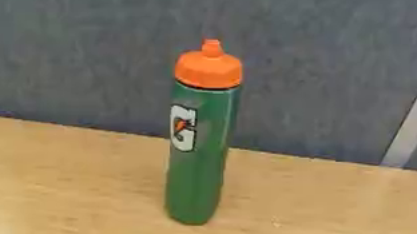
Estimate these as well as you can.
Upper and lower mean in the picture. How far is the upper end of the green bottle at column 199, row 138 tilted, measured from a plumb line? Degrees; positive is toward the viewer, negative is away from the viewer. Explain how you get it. Ends: upper column 213, row 39; lower column 187, row 223
Axis, lower to upper (right, down, forward): [0.12, -0.91, -0.40]
Up: [0.13, -0.91, -0.40]
Result: -1
